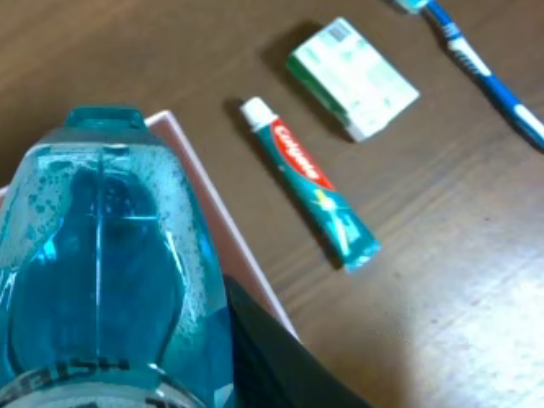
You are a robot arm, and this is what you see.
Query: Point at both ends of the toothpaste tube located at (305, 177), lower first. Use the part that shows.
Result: (366, 262) and (249, 100)
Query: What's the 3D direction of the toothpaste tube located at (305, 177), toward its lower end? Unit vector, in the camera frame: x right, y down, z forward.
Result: [0.55, 0.83, 0.11]
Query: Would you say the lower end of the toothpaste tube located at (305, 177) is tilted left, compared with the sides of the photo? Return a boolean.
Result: false
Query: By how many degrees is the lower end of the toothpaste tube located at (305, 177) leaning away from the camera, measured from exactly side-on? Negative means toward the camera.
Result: 6
